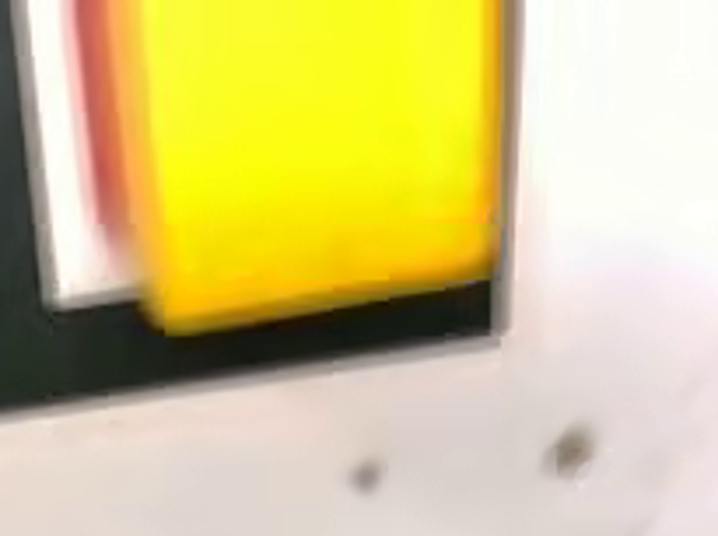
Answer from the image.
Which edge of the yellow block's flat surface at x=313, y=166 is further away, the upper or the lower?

The lower edge.

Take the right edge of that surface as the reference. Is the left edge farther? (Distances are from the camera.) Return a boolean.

False

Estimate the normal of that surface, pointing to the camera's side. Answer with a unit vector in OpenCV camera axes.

(0.19, 0.32, -0.93)

